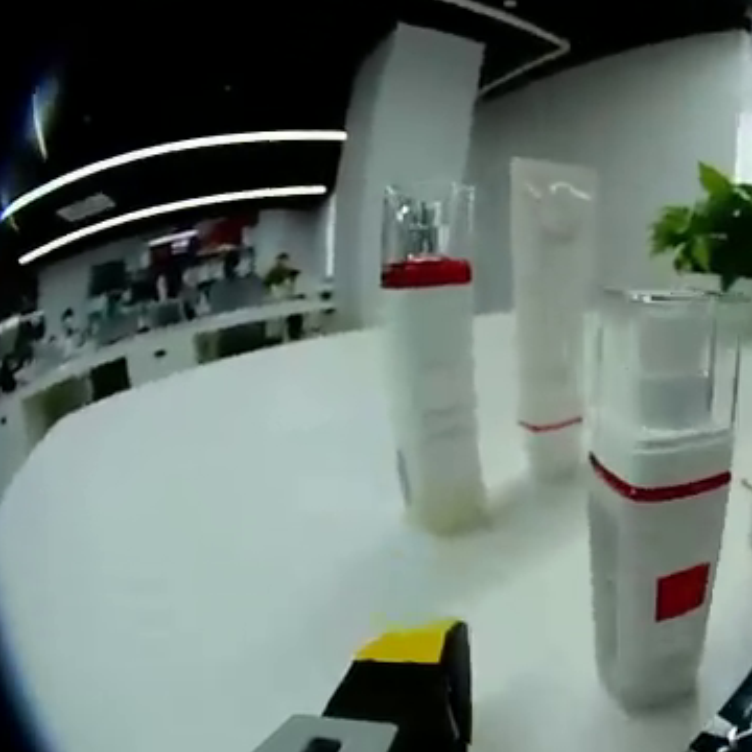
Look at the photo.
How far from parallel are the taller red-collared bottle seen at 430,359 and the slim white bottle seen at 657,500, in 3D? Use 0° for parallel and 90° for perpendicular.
2°
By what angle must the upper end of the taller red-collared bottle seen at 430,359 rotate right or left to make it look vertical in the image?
turn it right by 3°
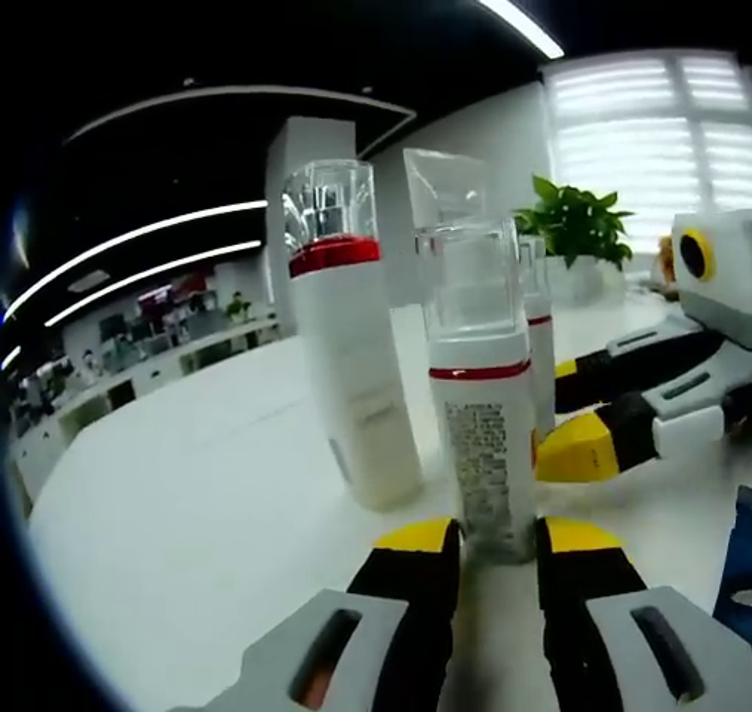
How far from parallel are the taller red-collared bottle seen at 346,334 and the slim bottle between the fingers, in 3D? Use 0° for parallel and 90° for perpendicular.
4°
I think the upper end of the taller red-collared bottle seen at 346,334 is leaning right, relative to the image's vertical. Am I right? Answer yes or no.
no
